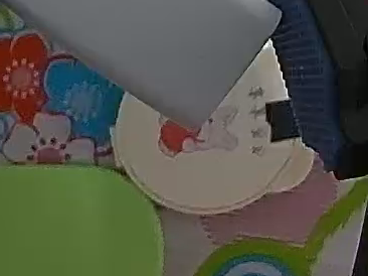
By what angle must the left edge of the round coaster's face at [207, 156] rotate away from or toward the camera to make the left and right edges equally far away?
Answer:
turn it 2° away from the camera
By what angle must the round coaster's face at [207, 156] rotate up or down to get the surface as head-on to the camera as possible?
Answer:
turn it 10° up
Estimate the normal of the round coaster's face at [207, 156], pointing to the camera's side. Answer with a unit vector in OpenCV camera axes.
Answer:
[0.00, 0.14, -0.99]
